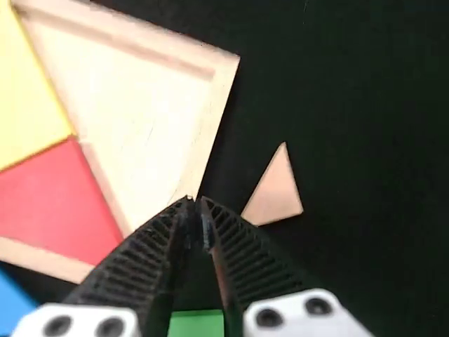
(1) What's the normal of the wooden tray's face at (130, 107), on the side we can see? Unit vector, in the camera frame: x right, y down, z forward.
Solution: [0.09, -0.05, -0.99]
